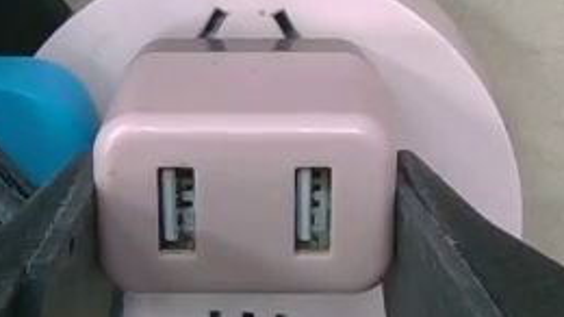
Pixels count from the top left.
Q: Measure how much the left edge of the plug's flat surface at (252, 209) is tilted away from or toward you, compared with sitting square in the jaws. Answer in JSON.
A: {"direction": "away", "degrees": 1}
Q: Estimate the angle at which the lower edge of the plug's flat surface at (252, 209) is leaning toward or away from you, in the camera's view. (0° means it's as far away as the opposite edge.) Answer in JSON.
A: {"direction": "away", "degrees": 27}
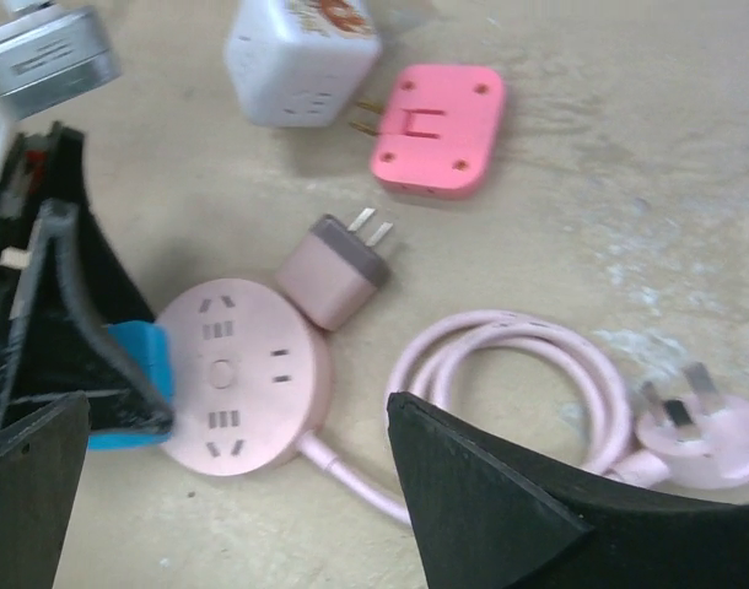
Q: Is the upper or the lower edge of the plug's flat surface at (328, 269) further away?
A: the upper edge
